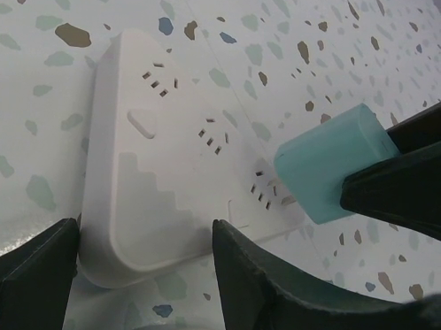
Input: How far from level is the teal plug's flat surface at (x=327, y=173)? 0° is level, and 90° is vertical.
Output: 77 degrees
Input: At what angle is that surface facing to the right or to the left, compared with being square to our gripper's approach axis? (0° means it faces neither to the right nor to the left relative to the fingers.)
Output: 32 degrees left
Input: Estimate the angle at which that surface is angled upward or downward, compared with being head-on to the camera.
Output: 29 degrees down
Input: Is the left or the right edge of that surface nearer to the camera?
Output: right
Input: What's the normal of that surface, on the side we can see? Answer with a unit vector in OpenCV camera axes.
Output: [-0.38, 0.45, -0.80]
